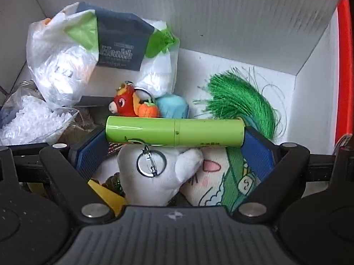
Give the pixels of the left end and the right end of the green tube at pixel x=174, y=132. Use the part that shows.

x=105, y=129 and x=244, y=133

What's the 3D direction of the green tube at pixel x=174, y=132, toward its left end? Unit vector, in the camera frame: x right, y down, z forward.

x=-1.00, y=-0.03, z=0.02

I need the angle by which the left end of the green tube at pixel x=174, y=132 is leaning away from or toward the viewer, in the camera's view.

Away from the viewer by 2 degrees

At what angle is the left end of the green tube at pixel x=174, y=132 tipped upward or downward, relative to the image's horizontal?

Upward by 2 degrees

